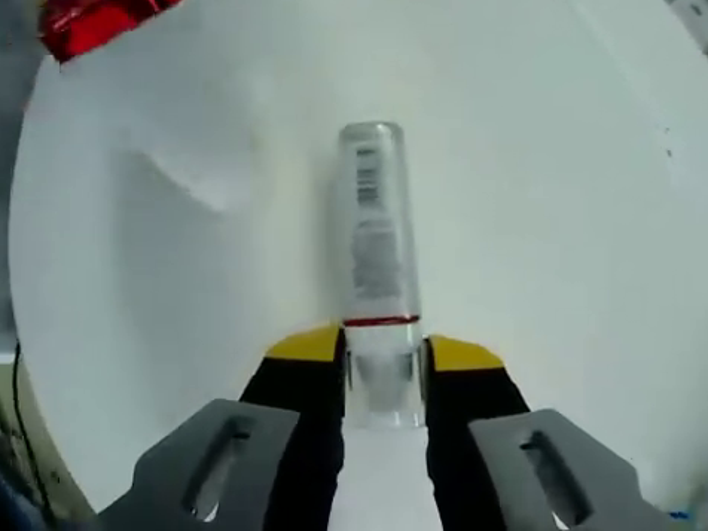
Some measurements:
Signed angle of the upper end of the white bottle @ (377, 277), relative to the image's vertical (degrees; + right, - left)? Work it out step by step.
Ends: upper (366, 123); lower (392, 429)
Result: -5

